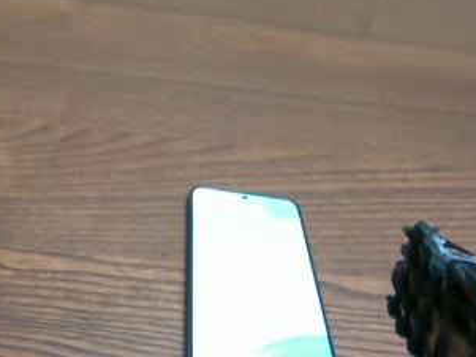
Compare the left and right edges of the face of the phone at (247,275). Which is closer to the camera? The left edge.
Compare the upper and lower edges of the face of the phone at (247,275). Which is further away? The upper edge.
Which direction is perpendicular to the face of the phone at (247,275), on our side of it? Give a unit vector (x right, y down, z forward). (0.23, -0.74, -0.63)
